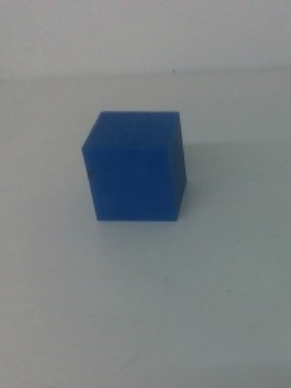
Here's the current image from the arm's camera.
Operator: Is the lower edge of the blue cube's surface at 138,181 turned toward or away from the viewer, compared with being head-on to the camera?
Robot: away
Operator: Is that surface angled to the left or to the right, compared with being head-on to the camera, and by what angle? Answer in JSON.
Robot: {"direction": "left", "degrees": 11}
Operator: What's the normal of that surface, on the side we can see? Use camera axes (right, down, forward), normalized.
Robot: [-0.14, 0.62, -0.77]
